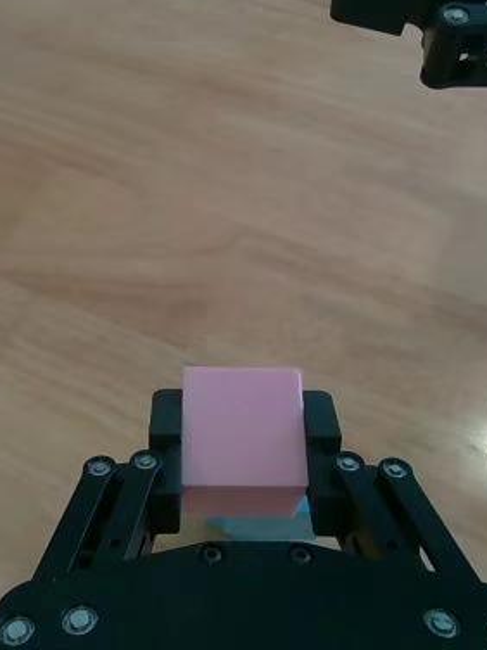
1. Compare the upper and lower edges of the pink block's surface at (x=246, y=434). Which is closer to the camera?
Lower.
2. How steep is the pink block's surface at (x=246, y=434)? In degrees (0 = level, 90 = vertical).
3 degrees.
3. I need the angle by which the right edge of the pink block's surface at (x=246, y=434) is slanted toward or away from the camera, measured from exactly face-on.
2 degrees away.
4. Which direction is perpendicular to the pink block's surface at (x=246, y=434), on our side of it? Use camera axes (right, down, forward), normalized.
[0.02, -0.52, -0.86]
